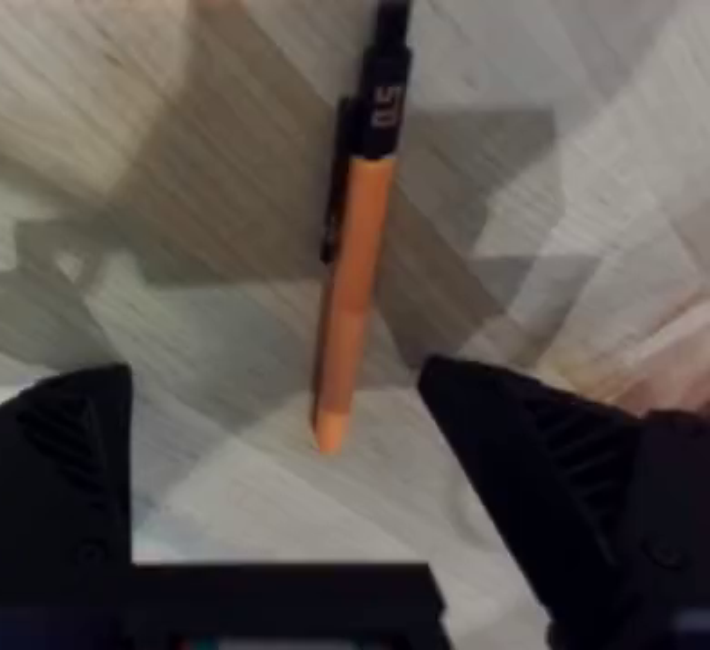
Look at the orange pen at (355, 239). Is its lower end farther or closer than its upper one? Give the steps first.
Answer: Ends: lower (328, 453); upper (386, 0)
Axis, upper to lower (right, down, forward): [-0.10, 0.74, 0.66]
Result: farther
